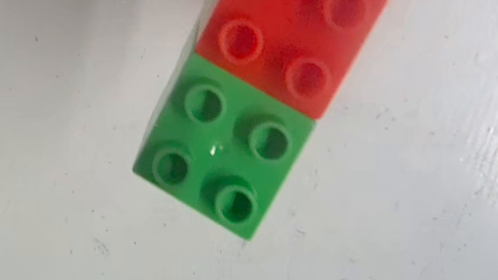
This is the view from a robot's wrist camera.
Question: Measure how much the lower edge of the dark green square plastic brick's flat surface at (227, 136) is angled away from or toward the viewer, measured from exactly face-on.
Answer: 22 degrees away from the viewer

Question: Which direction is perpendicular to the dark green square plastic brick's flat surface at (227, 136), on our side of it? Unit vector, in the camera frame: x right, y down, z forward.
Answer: x=0.03, y=0.37, z=-0.93

